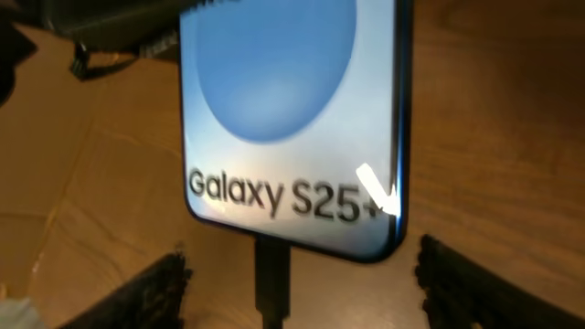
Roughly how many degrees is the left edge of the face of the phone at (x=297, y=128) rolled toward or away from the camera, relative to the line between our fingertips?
away by 30°

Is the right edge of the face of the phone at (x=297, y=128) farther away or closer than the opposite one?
closer

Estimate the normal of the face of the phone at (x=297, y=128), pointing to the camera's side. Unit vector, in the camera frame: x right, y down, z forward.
(-0.50, 0.09, -0.86)

